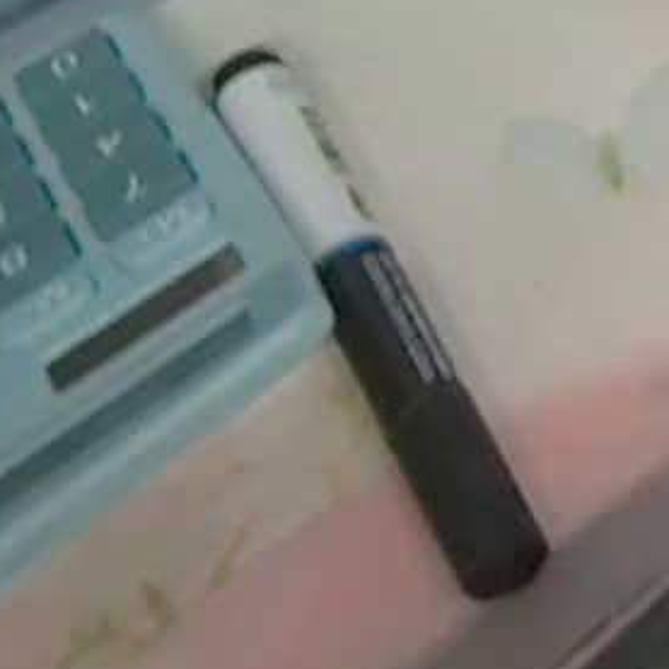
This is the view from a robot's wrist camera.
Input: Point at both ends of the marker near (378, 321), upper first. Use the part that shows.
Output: (244, 51) and (514, 591)
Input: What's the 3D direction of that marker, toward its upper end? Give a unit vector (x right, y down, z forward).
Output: (-0.38, -0.74, 0.55)
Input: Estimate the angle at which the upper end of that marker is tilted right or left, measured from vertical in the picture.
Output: 27 degrees left
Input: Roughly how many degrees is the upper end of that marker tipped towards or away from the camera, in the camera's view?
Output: 34 degrees away
